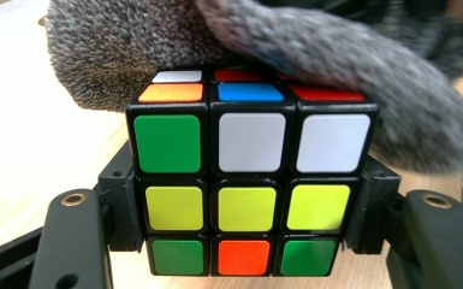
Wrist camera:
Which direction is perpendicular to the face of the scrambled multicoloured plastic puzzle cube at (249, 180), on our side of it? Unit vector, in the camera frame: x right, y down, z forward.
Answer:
x=0.05, y=0.42, z=-0.91
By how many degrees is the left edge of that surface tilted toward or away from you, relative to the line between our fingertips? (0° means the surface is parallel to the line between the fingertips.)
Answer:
away by 2 deg
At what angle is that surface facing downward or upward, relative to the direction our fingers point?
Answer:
down by 7 deg
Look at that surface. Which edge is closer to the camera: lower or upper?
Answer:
upper
